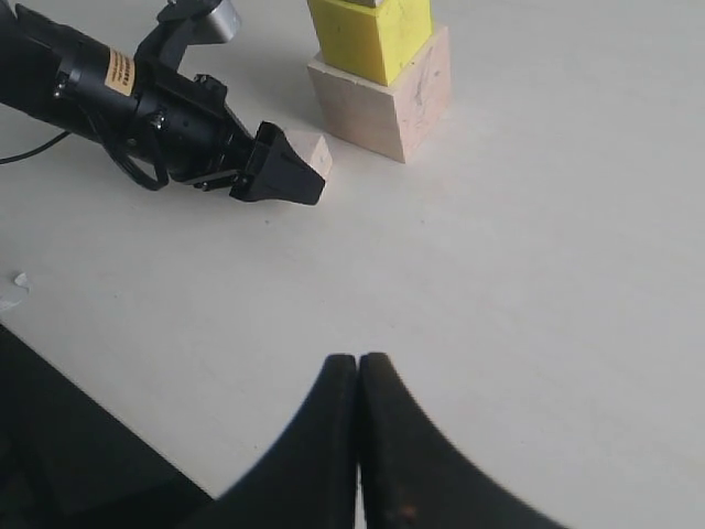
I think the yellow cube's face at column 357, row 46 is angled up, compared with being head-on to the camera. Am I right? no
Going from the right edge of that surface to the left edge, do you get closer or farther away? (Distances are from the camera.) farther away
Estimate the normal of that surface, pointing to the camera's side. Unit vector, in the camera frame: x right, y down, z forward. [-0.55, 0.78, -0.28]
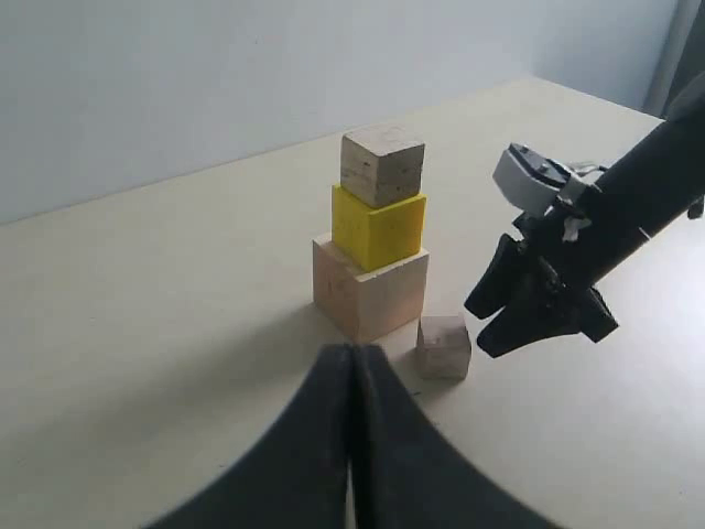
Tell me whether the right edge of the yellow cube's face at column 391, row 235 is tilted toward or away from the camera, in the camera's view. away
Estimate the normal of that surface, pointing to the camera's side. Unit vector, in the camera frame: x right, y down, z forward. [0.52, 0.52, -0.68]
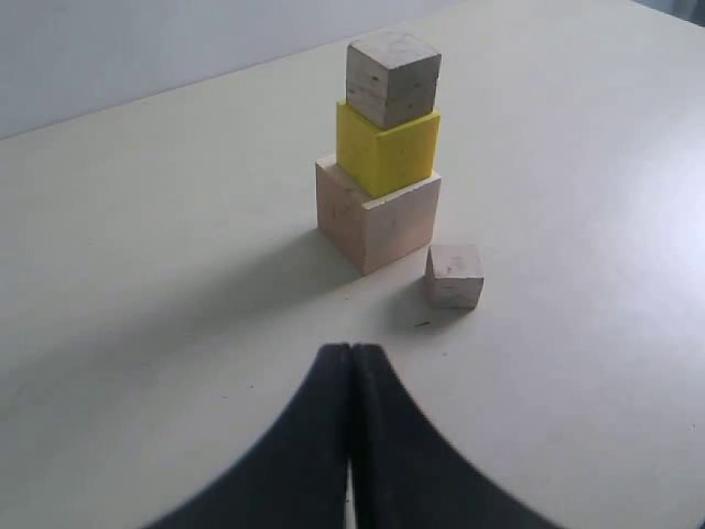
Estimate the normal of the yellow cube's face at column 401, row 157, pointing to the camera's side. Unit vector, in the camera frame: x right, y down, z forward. [0.53, 0.62, -0.58]
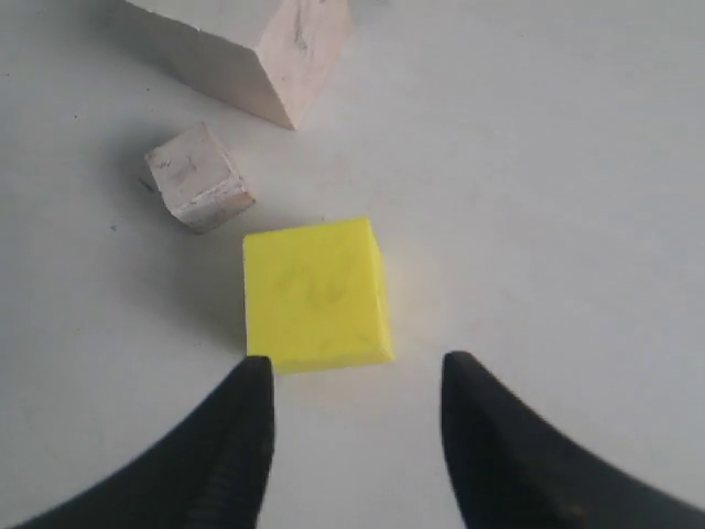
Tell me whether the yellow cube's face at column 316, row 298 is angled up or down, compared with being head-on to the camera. up
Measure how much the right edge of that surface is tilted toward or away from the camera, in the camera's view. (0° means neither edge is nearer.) 11 degrees toward
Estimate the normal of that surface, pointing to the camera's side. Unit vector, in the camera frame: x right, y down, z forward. [-0.13, -0.25, -0.96]
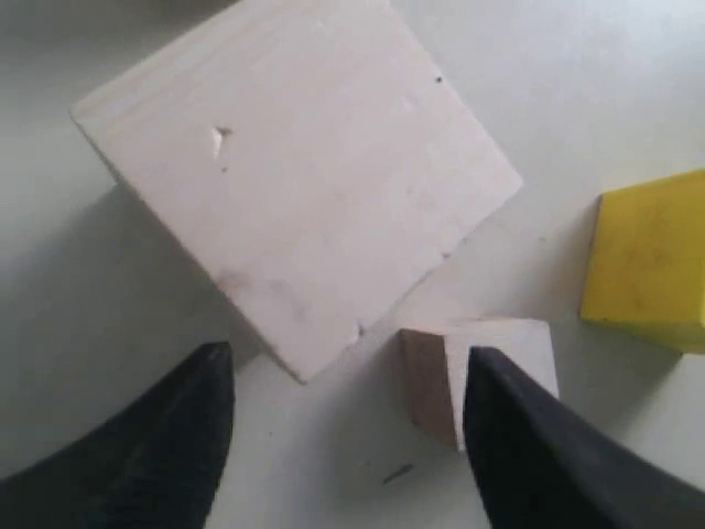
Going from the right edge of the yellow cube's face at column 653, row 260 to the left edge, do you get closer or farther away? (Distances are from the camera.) farther away
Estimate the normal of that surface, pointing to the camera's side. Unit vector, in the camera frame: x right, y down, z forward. [-0.92, -0.29, -0.25]
